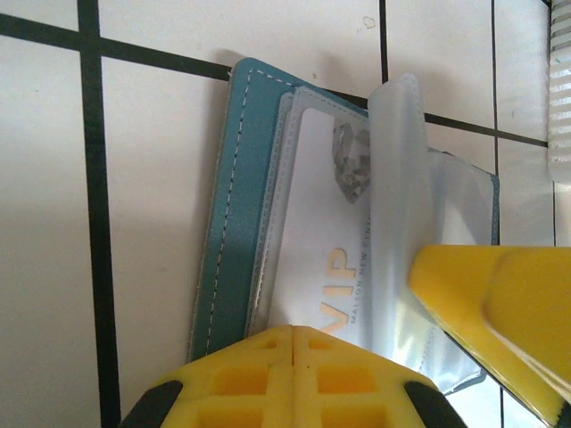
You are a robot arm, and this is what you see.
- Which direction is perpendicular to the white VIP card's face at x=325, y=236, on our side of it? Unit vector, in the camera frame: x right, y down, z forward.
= x=0.56, y=0.04, z=-0.82
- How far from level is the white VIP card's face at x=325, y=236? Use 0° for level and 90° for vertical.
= 4 deg
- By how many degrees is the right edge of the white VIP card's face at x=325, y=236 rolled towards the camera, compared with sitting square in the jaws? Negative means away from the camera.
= -34
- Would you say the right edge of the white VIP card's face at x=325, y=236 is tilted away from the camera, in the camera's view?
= yep
